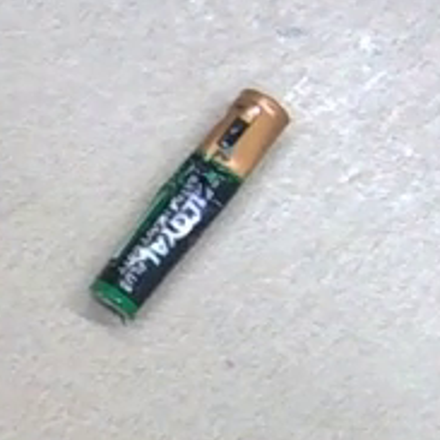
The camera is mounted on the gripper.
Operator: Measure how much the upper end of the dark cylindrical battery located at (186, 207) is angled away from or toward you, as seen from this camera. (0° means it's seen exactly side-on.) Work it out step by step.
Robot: Ends: upper (272, 98); lower (108, 307)
Axis, lower to upper (right, down, forward): x=0.57, y=-0.78, z=0.26
Result: away by 15°
